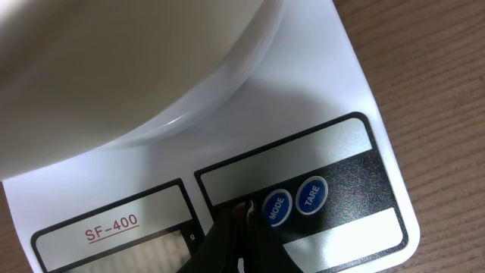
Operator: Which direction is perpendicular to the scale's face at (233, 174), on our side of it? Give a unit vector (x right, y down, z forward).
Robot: [-0.06, 0.03, -1.00]
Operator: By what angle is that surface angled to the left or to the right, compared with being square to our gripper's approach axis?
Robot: To the left by 3°
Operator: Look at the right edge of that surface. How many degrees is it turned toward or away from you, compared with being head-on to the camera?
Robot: Toward me by 5°
